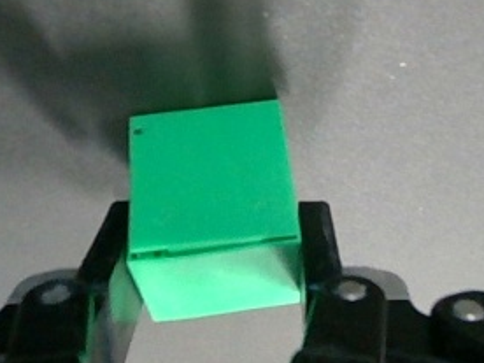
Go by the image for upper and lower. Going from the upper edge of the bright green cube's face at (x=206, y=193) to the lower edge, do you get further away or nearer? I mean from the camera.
Nearer.
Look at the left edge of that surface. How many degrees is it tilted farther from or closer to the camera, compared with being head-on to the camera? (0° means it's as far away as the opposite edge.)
7° farther from the camera.
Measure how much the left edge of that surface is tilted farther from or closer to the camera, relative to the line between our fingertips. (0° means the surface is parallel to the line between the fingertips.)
1° farther from the camera.
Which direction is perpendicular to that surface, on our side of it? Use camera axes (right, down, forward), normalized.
x=-0.06, y=-0.48, z=-0.87
